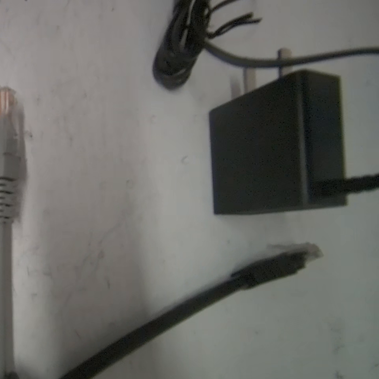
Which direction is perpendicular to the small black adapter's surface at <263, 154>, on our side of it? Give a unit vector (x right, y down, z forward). (-0.62, -0.04, -0.78)
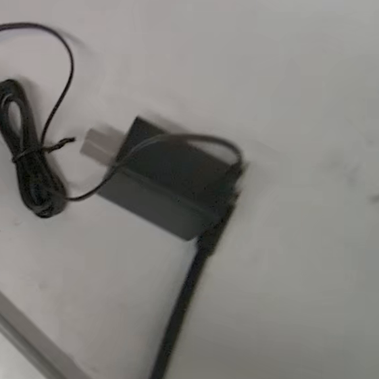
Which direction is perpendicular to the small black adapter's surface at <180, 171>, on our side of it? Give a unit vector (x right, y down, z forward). (0.39, -0.33, -0.86)
